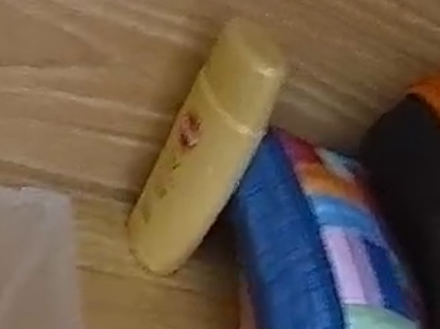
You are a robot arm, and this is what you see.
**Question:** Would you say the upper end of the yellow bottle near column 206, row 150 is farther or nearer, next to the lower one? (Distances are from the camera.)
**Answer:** Nearer.

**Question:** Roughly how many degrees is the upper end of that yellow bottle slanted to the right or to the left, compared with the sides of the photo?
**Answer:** To the right by 26 degrees.

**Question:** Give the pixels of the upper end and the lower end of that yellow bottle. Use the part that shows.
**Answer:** column 261, row 28 and column 142, row 268

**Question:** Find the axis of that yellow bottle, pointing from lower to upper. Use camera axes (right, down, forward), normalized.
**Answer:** (0.45, -0.77, -0.45)

